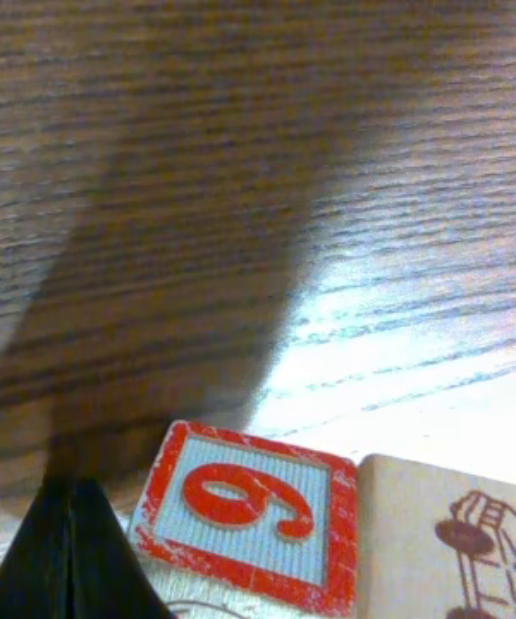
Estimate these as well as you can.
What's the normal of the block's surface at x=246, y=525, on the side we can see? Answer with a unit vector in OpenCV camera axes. x=0.18, y=-0.80, z=-0.58
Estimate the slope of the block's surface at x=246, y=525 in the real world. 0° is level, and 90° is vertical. 80°
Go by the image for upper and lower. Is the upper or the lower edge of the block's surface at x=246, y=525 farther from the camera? upper
